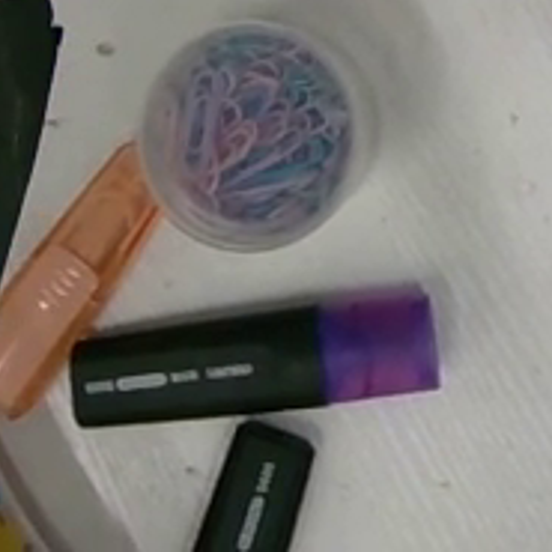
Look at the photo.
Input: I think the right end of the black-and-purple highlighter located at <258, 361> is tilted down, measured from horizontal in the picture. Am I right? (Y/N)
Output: N
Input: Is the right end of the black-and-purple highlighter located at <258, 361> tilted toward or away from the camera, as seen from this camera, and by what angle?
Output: Toward the camera by 13 degrees
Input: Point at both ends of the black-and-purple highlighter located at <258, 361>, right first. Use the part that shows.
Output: <437, 334> and <70, 388>
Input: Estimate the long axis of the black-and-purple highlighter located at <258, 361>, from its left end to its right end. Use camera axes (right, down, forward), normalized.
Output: [0.97, -0.12, -0.21]
